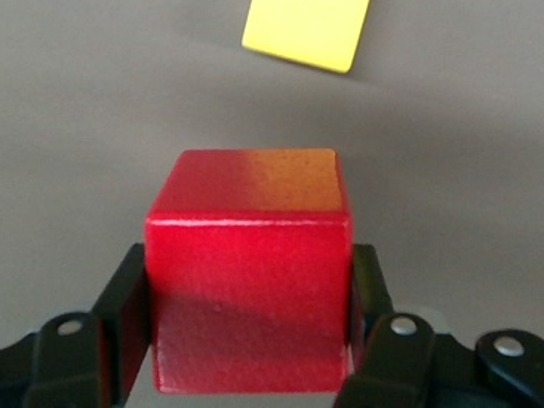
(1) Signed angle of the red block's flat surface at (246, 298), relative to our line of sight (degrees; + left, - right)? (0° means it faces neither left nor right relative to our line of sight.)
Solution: 5
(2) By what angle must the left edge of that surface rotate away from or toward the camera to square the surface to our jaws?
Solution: 0 deg
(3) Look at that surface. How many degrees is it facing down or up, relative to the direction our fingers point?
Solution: down by 4 deg
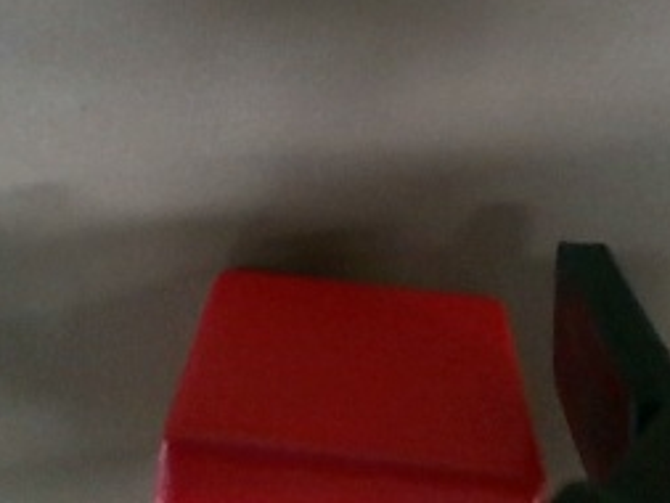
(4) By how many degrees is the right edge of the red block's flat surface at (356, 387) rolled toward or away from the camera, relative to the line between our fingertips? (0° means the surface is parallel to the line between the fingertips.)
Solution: away by 6 deg
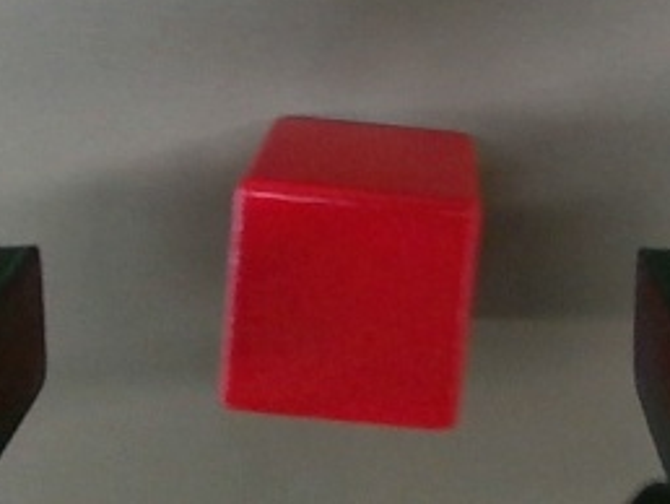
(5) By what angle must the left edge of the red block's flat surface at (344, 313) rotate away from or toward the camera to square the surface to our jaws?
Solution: turn it toward the camera by 1 deg
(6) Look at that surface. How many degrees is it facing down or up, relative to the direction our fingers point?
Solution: up by 3 deg
